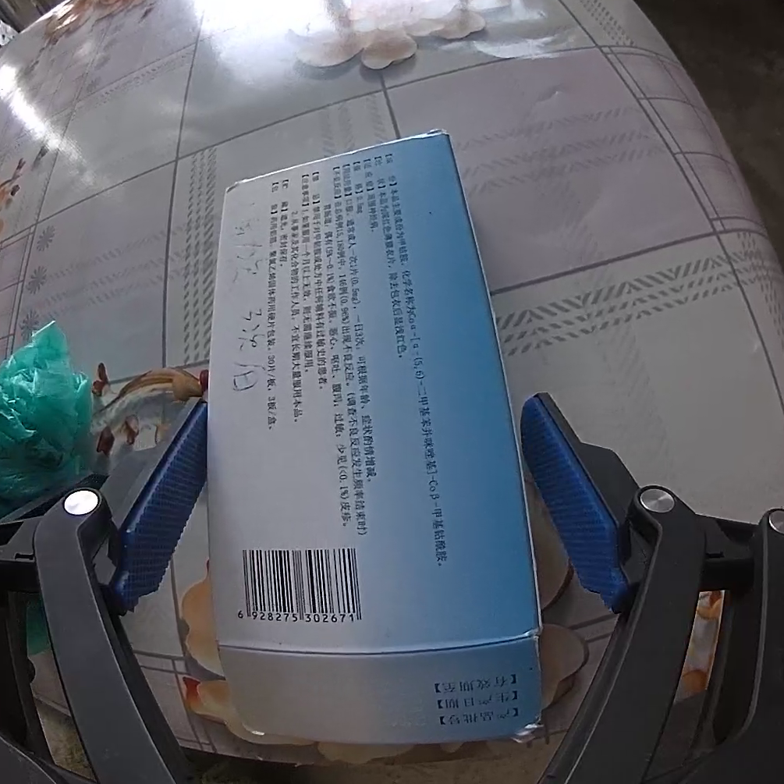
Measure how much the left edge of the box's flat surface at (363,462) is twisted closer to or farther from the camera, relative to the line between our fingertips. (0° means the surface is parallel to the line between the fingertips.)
farther by 13°

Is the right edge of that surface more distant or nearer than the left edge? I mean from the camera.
nearer

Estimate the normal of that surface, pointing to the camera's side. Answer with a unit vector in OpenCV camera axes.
[-0.19, -0.26, -0.94]

